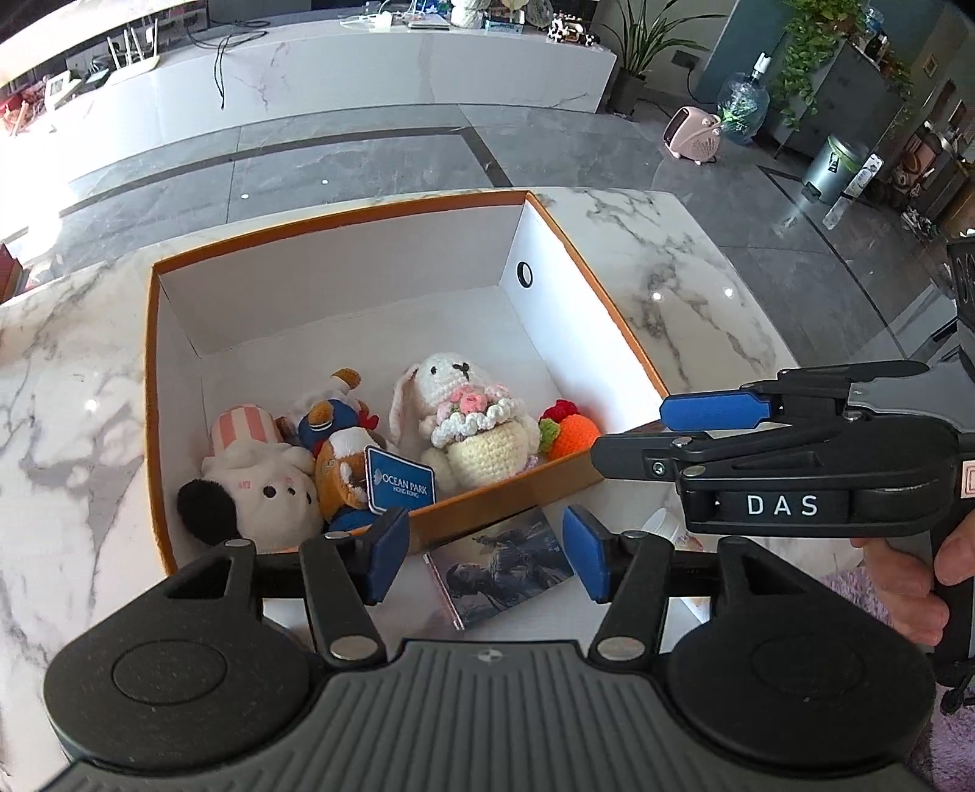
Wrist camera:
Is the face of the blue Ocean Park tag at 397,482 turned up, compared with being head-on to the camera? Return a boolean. True
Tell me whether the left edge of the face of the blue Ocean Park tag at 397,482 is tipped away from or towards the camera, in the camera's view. Towards.
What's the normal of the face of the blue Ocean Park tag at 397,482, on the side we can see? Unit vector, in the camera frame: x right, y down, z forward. x=0.83, y=-0.38, z=-0.41
